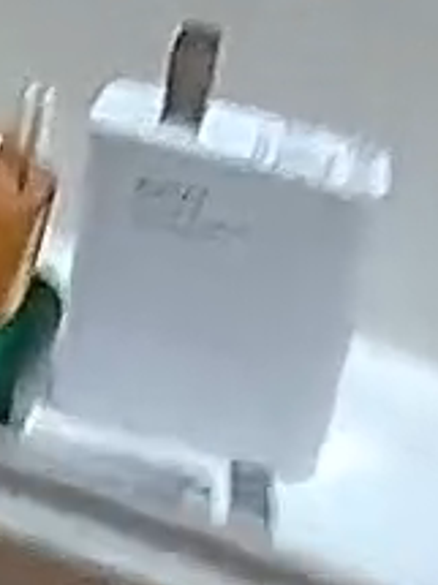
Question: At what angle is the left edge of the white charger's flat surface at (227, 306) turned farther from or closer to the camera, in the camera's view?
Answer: 6° farther

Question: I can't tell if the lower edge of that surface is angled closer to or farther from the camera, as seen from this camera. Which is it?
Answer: Farther

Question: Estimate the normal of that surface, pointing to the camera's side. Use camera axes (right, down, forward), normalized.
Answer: (-0.10, 0.39, -0.92)

